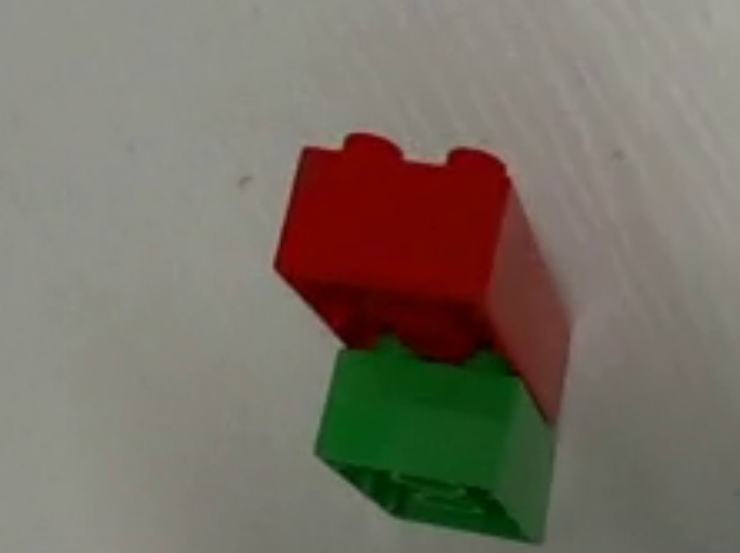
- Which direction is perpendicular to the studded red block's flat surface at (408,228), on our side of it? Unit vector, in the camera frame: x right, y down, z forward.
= [-0.24, -0.28, -0.93]
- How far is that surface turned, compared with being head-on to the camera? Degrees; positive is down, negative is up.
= -19
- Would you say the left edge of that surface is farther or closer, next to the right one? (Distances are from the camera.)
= Farther
